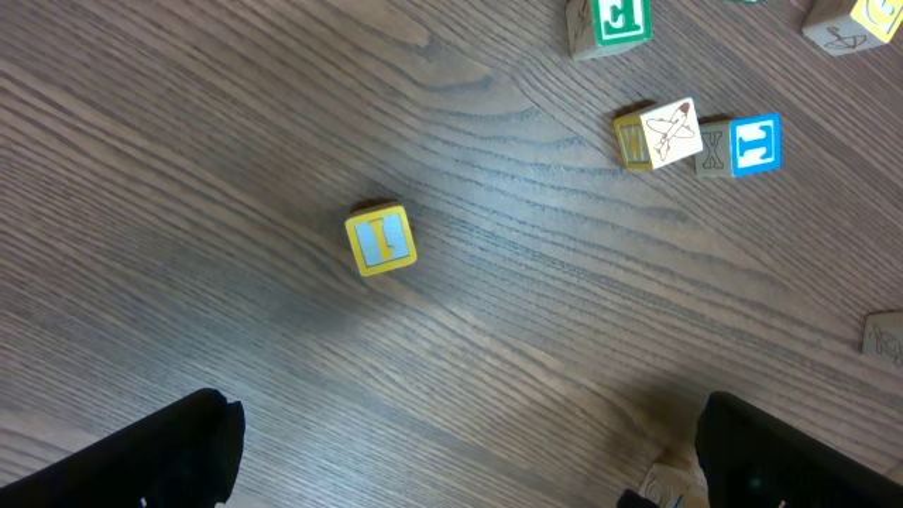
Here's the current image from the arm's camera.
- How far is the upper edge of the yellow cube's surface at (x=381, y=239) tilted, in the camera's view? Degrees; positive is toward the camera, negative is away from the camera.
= 10
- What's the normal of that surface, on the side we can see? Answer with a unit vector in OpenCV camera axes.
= x=0.14, y=0.21, z=-0.97
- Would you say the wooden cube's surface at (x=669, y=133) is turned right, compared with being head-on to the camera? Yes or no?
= Yes
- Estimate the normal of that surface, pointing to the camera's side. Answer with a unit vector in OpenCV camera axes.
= x=0.15, y=0.17, z=-0.97
